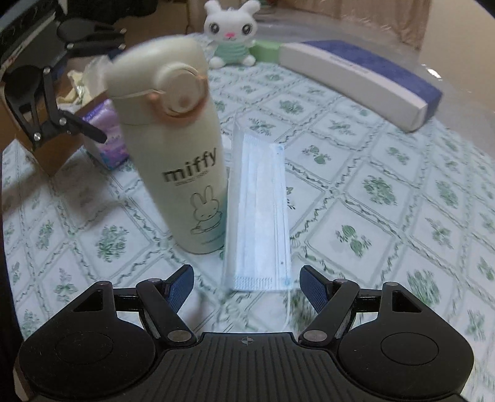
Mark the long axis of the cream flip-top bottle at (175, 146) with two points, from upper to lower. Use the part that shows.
(152, 40) and (207, 252)
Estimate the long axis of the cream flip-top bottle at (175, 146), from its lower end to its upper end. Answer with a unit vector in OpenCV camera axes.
[-0.02, -0.66, -0.75]
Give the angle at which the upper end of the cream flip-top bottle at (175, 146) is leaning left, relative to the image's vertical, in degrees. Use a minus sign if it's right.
14
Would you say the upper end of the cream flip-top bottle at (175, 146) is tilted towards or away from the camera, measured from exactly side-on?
towards the camera
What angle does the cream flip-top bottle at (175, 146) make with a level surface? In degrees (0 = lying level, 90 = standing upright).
86 degrees
